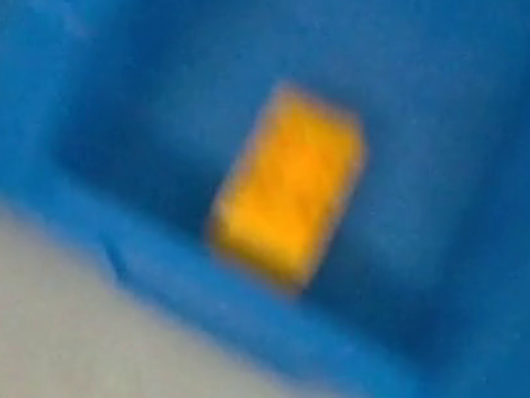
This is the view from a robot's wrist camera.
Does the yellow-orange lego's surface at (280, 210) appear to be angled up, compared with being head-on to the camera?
yep
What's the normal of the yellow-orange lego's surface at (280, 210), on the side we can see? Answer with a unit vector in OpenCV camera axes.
(0.09, -0.34, -0.94)
